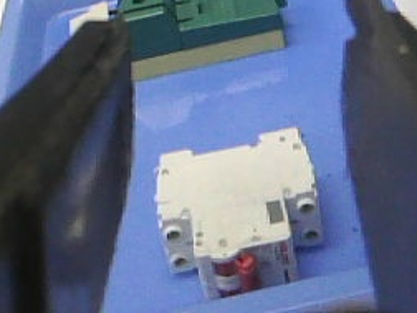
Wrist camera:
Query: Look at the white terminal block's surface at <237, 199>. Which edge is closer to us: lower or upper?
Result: the lower edge
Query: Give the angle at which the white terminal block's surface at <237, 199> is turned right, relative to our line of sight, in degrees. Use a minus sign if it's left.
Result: -13
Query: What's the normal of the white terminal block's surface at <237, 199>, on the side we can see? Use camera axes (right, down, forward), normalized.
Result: [-0.19, -0.69, -0.69]
